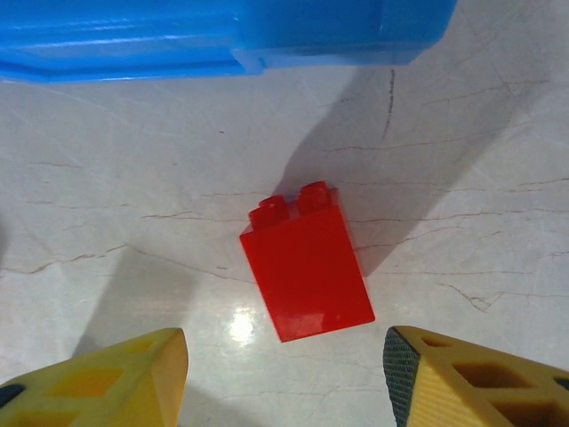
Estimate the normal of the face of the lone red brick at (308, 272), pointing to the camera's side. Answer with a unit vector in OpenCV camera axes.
(-0.10, 0.28, -0.96)
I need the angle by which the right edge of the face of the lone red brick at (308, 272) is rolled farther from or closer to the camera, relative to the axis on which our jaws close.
6° closer.
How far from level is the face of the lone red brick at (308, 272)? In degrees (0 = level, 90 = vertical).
3°.
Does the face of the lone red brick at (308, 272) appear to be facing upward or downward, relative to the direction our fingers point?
Up.
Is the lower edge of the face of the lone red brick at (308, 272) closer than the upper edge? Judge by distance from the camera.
Nope.
